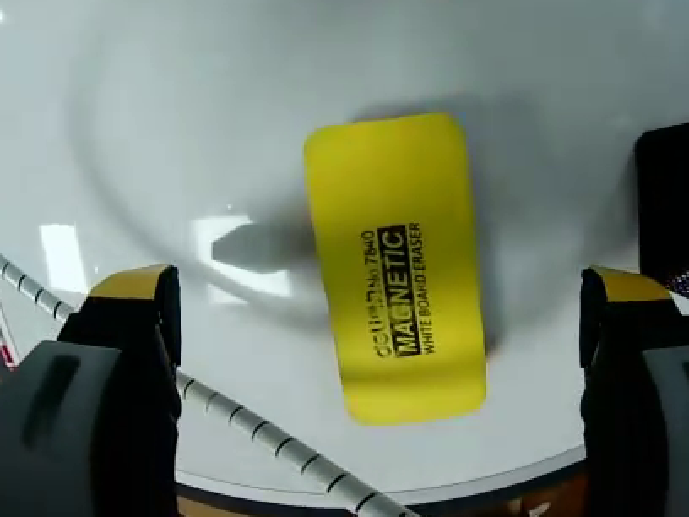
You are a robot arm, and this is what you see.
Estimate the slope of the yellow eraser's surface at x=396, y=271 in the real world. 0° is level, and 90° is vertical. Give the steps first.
Normal (right, down, forward): x=-0.11, y=0.25, z=-0.96
Up: x=-0.12, y=0.27, z=-0.96
Result: 1 deg
